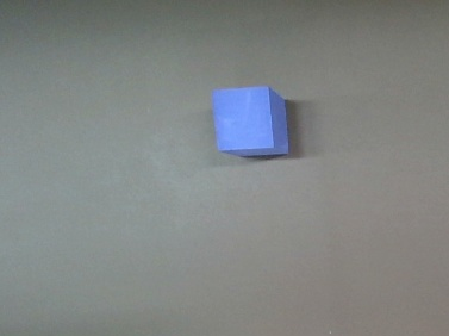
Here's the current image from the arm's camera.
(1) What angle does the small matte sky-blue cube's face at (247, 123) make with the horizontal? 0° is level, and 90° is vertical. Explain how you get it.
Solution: Normal (right, down, forward): x=-0.36, y=-0.05, z=-0.93
Up: x=-0.36, y=-0.05, z=-0.93
Result: 0°.
